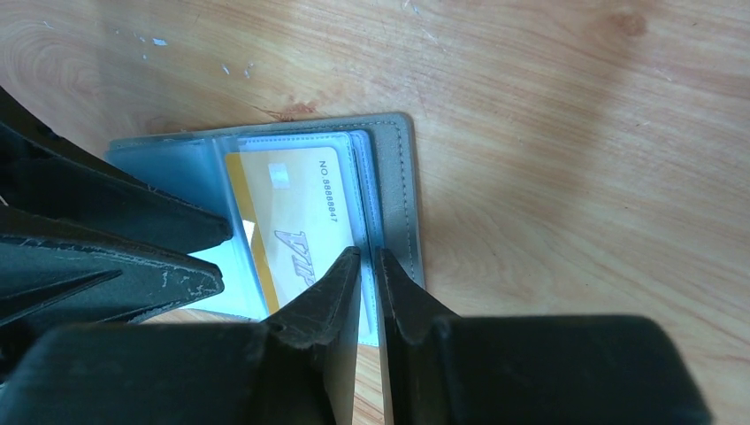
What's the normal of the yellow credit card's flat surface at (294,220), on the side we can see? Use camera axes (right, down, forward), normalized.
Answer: x=-0.36, y=0.38, z=-0.85
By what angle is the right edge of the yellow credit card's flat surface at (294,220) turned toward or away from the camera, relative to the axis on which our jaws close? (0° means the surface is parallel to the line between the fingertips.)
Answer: 21° toward
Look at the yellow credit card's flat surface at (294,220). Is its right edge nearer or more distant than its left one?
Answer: nearer
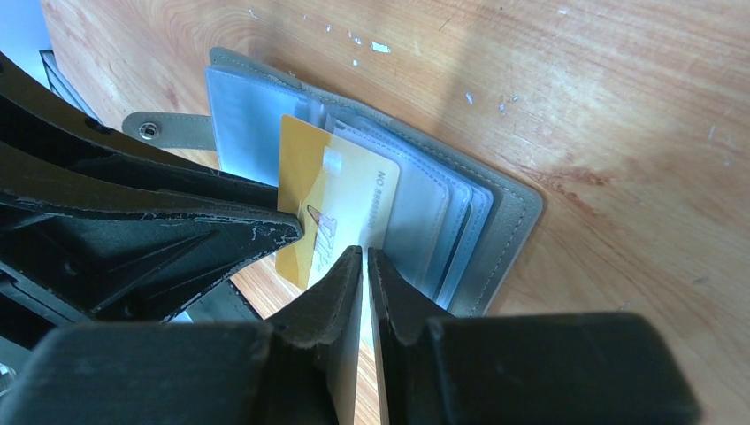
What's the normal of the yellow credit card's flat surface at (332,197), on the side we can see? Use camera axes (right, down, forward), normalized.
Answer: x=-0.54, y=0.37, z=-0.76
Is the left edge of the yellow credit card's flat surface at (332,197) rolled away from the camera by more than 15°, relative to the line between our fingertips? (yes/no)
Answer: yes
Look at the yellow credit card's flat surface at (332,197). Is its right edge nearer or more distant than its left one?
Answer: nearer
